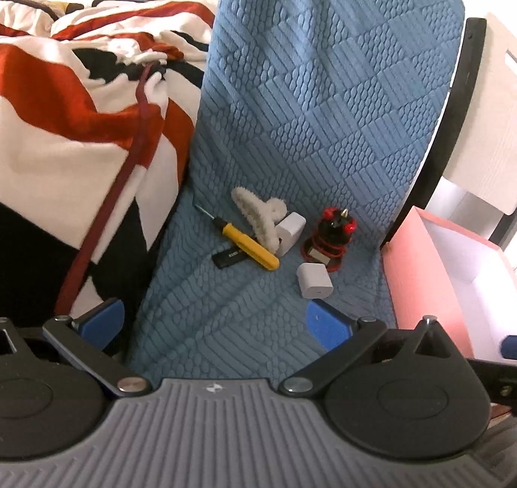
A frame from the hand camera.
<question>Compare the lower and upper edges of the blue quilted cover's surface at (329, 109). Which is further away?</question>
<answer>The lower edge.</answer>
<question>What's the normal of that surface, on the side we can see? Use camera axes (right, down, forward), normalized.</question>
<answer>[-0.02, 0.62, -0.79]</answer>
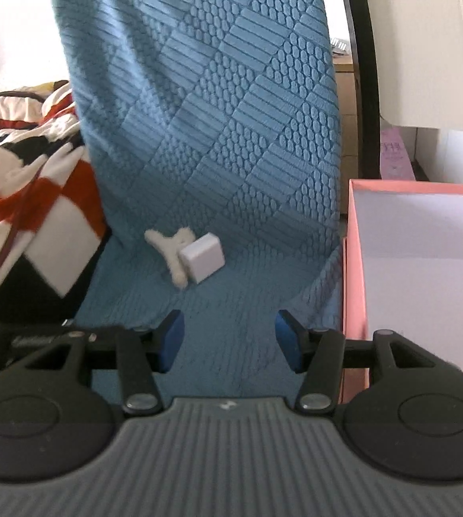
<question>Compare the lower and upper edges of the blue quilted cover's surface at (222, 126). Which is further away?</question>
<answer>The lower edge.</answer>
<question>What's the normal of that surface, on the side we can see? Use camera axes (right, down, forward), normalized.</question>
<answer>[-0.24, 0.58, -0.78]</answer>
